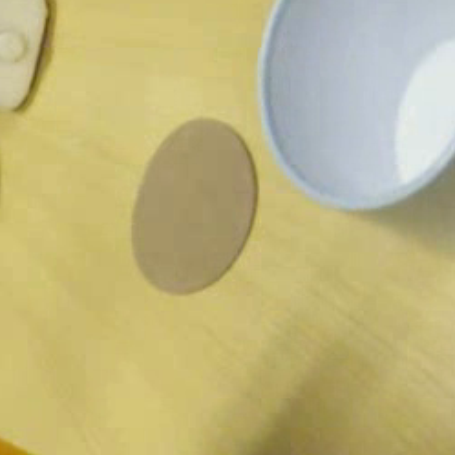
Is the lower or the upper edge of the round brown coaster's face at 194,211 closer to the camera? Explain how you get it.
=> Normal (right, down, forward): [-0.73, -0.17, -0.67]
Result: lower
